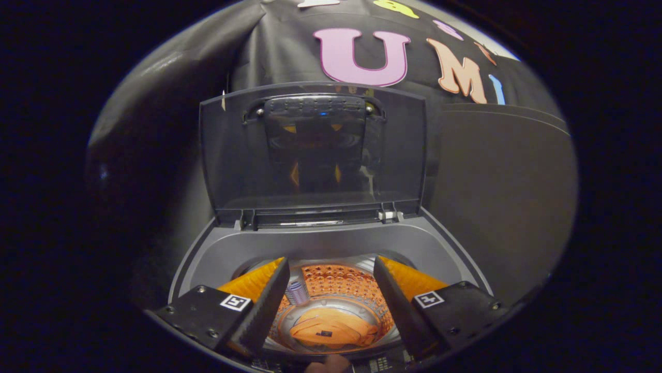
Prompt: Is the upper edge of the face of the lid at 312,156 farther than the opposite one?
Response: No.

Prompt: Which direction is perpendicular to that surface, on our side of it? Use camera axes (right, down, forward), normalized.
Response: x=0.09, y=0.35, z=-0.93

